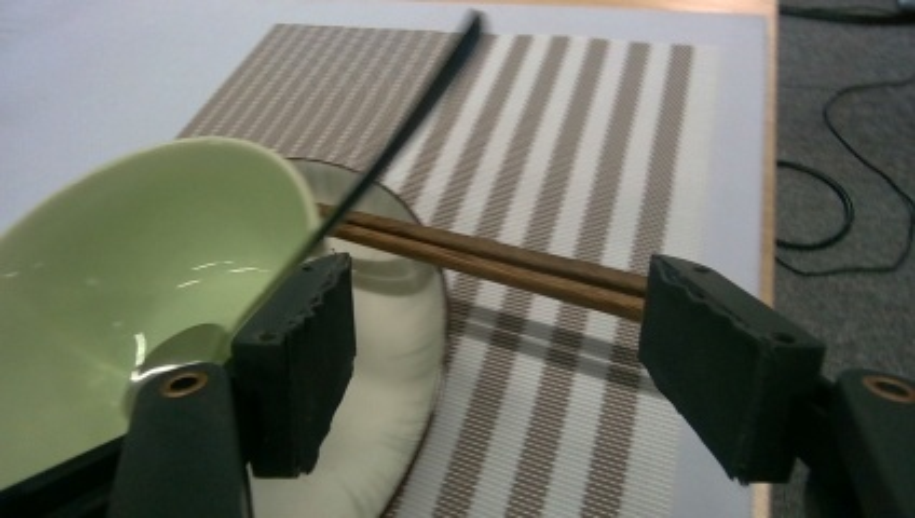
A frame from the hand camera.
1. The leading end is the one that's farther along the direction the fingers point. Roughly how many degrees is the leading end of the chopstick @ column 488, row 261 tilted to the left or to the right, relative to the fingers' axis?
To the left by 67 degrees
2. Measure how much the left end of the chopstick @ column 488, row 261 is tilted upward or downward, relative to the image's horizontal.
Upward by 14 degrees
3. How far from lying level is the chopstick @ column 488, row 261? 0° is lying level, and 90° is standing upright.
0 degrees
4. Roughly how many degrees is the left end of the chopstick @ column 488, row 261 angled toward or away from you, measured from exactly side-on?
Away from me by 17 degrees
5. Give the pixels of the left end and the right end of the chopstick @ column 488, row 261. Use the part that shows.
column 337, row 223 and column 646, row 300
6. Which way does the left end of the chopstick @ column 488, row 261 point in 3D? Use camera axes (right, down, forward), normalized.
[-0.92, -0.23, 0.32]
